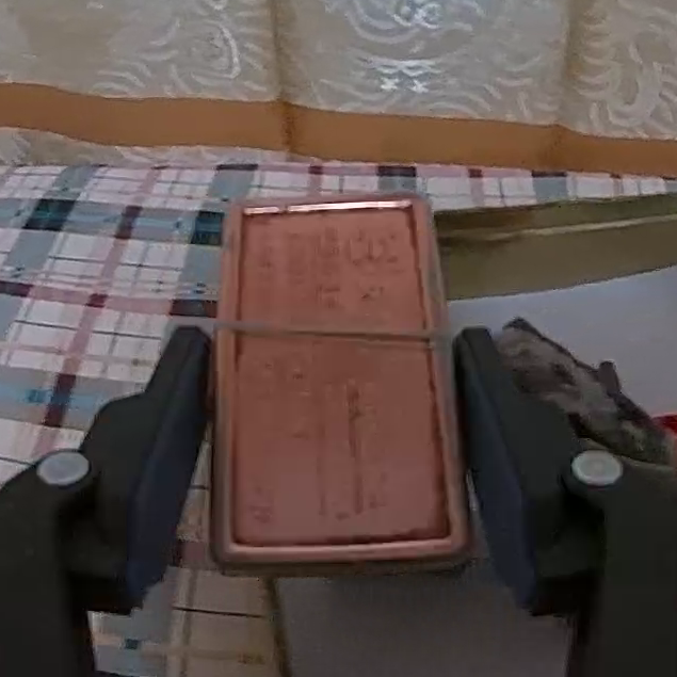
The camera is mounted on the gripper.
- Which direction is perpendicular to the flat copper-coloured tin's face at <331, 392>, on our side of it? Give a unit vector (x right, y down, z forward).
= [-0.05, -0.47, -0.88]
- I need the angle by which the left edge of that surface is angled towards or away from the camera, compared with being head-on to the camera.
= Away from the camera by 3 degrees
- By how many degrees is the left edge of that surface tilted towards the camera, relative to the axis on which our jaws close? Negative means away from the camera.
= -4
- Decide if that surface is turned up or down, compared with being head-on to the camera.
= Up
